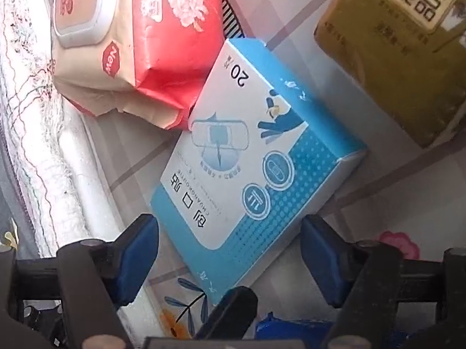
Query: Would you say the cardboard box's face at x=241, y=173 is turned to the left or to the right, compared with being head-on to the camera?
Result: Left.
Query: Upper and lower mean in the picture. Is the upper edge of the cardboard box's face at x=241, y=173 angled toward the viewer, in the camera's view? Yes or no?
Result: Yes.
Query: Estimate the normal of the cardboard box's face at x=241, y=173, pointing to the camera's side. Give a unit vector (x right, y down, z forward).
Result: x=-0.68, y=0.19, z=-0.71
